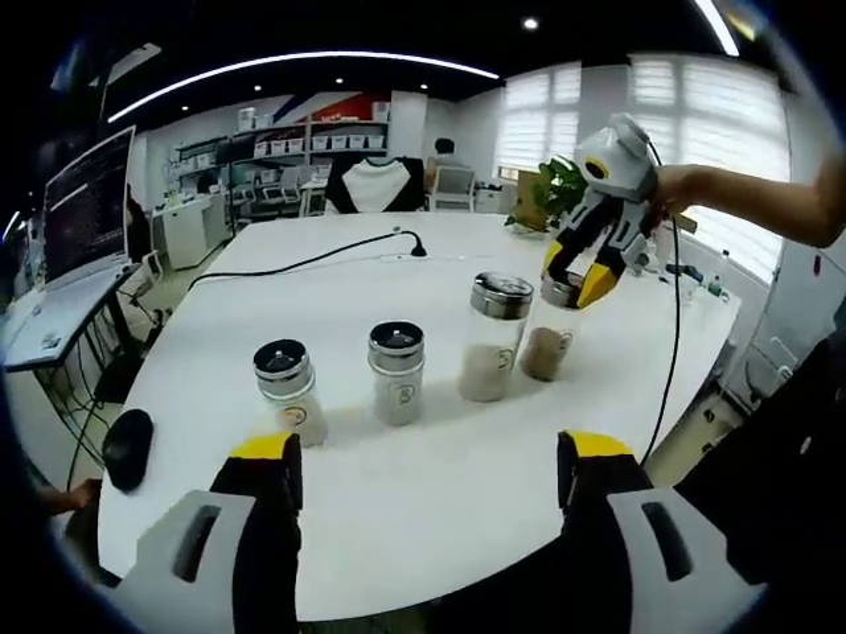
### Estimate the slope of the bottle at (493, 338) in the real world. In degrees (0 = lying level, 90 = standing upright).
89 degrees

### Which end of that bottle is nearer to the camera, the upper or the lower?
the upper end

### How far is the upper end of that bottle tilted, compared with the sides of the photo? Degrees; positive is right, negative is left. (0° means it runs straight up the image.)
12

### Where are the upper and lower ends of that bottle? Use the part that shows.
(506, 274) and (478, 402)

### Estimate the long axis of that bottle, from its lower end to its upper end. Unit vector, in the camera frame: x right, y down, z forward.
[0.05, -0.87, -0.49]

